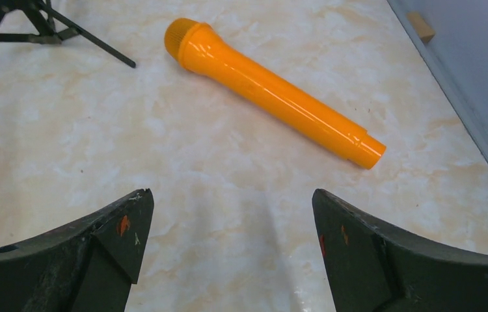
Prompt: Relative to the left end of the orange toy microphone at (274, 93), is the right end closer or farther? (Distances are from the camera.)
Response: Closer.

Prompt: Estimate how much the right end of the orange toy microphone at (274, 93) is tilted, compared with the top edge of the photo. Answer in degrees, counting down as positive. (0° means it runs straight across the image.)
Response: 32

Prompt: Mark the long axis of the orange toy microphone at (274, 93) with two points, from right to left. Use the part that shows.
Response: (378, 160) and (168, 27)

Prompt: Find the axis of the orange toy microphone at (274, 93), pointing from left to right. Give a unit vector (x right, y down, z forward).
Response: [0.80, 0.56, -0.19]

